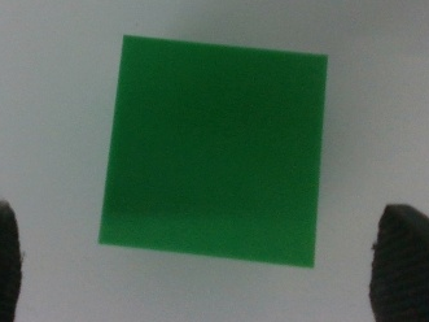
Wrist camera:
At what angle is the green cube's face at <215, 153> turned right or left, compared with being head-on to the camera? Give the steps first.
Normal (right, down, forward): [0.04, -0.01, -1.00]
Result: 2° right.
